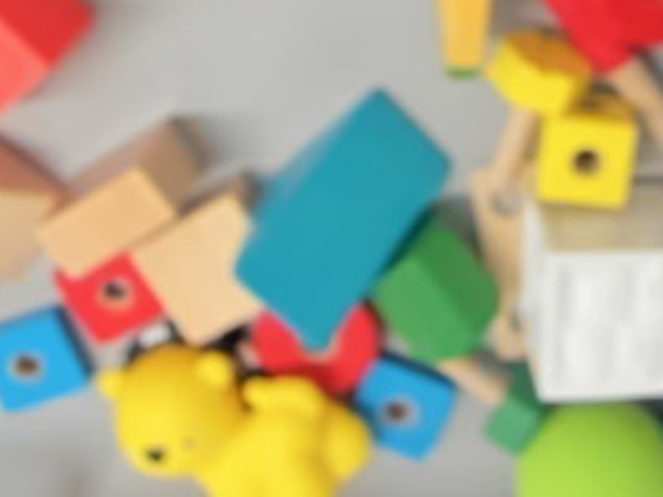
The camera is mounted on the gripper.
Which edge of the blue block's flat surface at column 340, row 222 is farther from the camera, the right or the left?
right

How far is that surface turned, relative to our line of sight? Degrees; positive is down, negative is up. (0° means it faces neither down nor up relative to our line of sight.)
-8

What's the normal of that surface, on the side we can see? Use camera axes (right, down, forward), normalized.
x=0.41, y=-0.11, z=-0.91

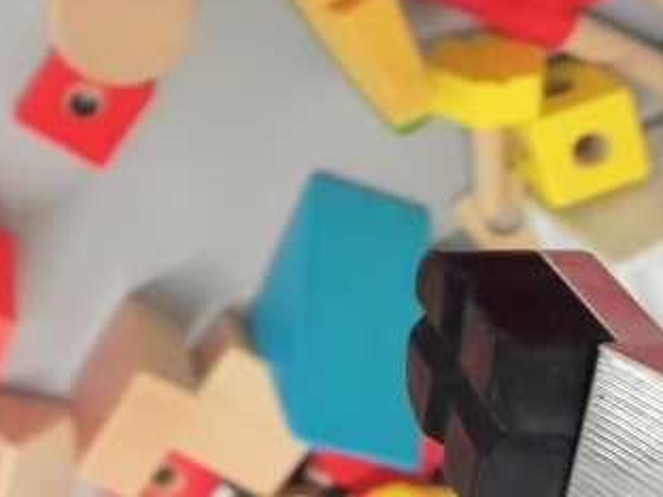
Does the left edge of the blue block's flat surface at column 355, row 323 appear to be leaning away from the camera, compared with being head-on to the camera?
no

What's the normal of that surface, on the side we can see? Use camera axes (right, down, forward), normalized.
x=0.42, y=-0.27, z=-0.87

